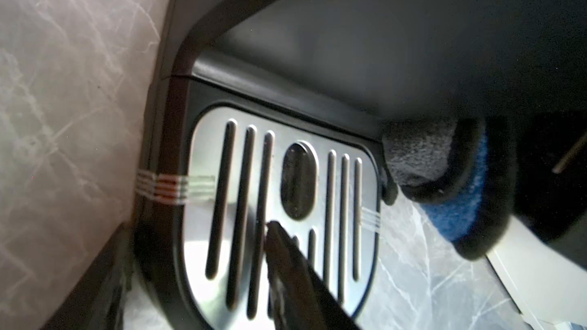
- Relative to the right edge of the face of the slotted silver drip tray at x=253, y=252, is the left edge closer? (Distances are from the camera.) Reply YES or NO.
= YES
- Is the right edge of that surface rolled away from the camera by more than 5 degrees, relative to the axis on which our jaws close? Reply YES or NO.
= YES
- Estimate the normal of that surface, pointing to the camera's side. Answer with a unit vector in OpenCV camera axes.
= [0.73, 0.05, -0.69]
